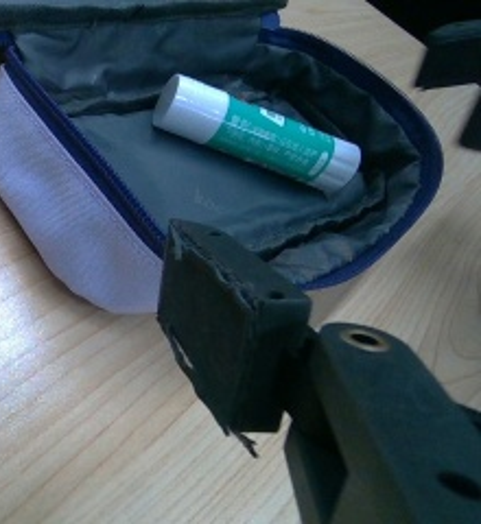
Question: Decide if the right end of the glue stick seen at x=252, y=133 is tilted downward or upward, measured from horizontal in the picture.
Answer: Downward

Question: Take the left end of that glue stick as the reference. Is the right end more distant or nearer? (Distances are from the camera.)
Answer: More distant

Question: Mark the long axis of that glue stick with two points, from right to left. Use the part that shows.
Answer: x=354, y=175 and x=161, y=95

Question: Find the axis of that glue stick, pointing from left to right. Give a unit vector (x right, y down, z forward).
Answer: (0.80, 0.33, 0.50)

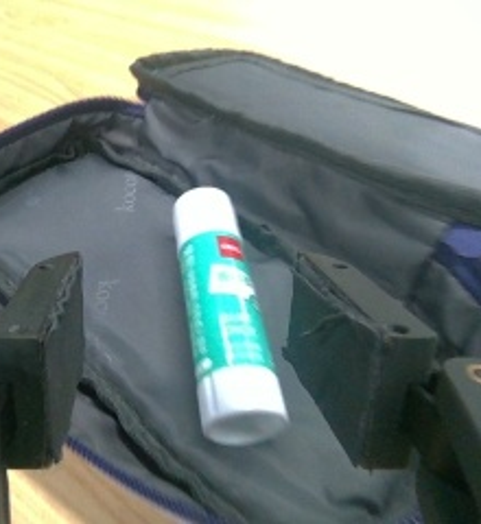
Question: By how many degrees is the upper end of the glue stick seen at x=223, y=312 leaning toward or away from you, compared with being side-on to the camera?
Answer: Away from me by 36 degrees

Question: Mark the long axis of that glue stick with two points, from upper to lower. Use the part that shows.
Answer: x=198, y=188 and x=250, y=444

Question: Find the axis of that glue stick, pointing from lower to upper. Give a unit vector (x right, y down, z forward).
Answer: (-0.19, -0.76, 0.63)

